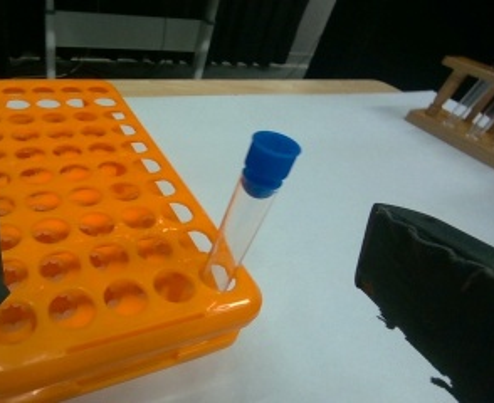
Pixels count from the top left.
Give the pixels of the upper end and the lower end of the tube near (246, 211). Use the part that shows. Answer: (280, 133) and (214, 286)
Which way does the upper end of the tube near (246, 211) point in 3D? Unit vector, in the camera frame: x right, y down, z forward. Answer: (0.30, -0.74, -0.60)
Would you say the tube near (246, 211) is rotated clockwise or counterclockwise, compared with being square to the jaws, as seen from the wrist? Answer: clockwise
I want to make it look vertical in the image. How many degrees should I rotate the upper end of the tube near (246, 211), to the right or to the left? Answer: turn it 24° to the left
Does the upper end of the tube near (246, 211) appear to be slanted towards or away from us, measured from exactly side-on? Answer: towards us
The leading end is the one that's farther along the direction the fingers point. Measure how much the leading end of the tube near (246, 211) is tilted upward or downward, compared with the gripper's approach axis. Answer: 66° downward
